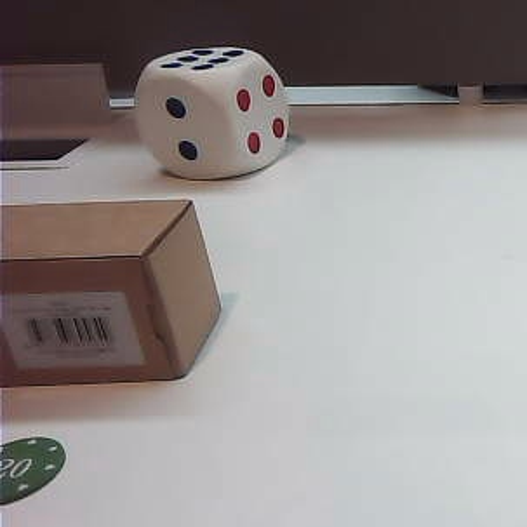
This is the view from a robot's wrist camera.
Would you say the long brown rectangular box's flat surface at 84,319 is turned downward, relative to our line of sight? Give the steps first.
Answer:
Normal (right, down, forward): [-0.26, 0.44, -0.86]
Result: Yep.
